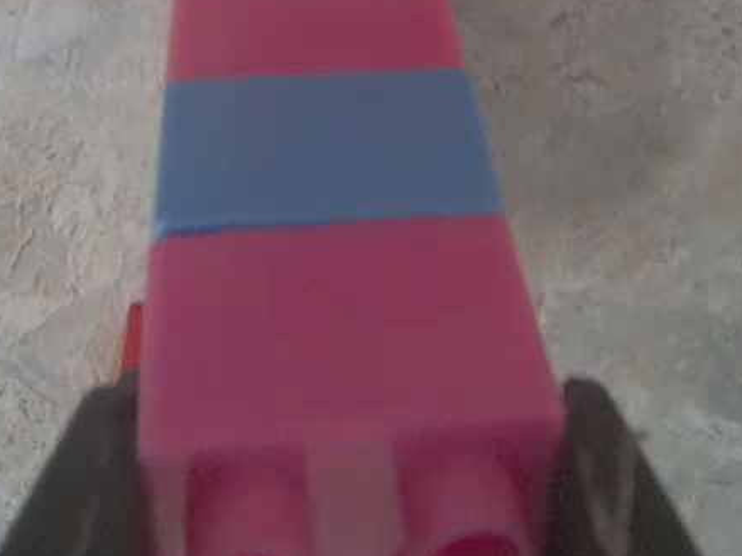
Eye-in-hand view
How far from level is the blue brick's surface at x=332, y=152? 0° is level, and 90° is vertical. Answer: 89°
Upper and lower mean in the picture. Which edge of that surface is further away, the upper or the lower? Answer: upper
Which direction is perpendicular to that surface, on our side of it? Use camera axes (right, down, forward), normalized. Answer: x=0.01, y=-0.69, z=-0.72
